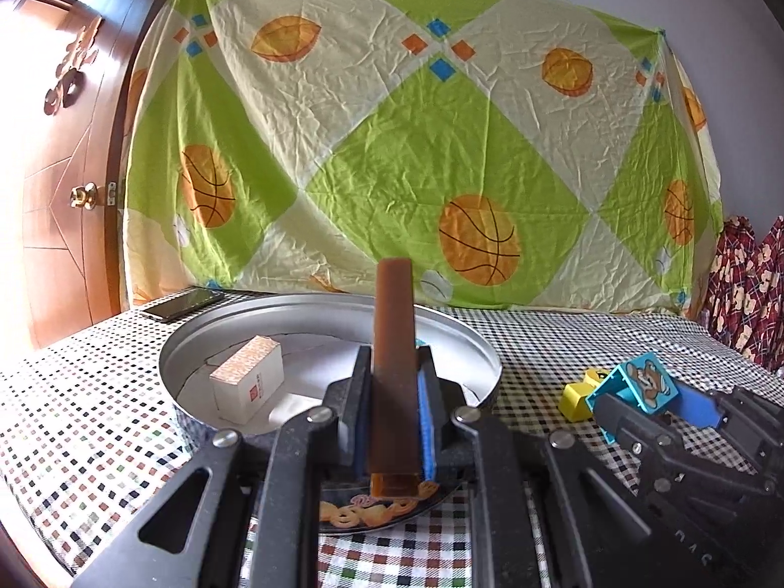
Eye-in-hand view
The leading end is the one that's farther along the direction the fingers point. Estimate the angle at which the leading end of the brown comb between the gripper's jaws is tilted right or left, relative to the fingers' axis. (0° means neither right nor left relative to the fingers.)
0 degrees
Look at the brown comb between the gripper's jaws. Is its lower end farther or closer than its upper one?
Closer
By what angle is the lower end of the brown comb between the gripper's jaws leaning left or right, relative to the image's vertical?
0 degrees
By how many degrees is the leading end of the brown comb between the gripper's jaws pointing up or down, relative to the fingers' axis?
Up by 36 degrees
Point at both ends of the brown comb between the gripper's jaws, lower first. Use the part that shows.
(394, 498) and (394, 258)
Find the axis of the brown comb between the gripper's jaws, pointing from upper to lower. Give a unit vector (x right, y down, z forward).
[-0.01, 0.81, -0.58]
